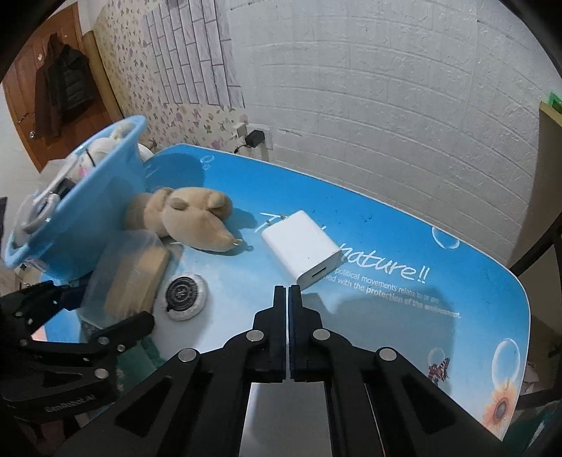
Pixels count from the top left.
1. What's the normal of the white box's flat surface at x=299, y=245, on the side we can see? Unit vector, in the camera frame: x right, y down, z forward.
x=-0.12, y=-0.60, z=-0.79
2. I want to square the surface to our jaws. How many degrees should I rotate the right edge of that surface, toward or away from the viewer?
turn it 7° away from the viewer
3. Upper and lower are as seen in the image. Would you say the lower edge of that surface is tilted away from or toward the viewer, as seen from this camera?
toward the viewer
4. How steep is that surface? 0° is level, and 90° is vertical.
3°
